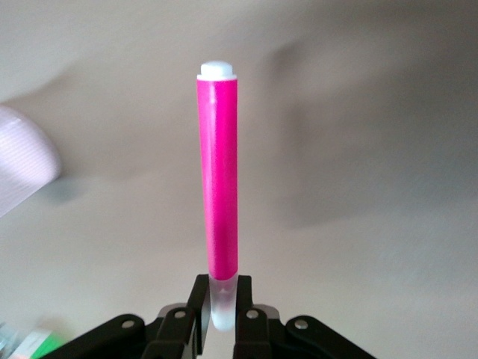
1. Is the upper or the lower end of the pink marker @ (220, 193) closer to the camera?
upper
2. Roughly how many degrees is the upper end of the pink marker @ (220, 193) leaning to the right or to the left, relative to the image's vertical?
1 degree left
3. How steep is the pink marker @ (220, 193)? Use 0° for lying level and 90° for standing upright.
13 degrees
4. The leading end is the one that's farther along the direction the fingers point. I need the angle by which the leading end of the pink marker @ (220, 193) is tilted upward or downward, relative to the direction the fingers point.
70 degrees down
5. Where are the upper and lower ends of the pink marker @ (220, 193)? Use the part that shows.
(217, 61) and (224, 330)
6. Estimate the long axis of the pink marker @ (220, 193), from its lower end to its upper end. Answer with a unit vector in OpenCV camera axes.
[0.00, -0.91, -0.42]
